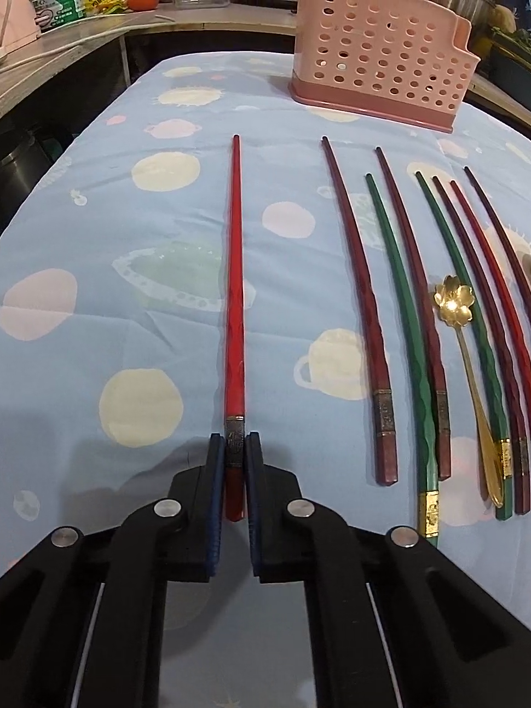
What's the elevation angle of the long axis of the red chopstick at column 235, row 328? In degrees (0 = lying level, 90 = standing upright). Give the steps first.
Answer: Ends: upper column 235, row 135; lower column 234, row 521
Axis, lower to upper (right, down, forward): [-0.03, -0.91, 0.41]
Up: [0.09, -0.41, -0.91]
Result: 0°
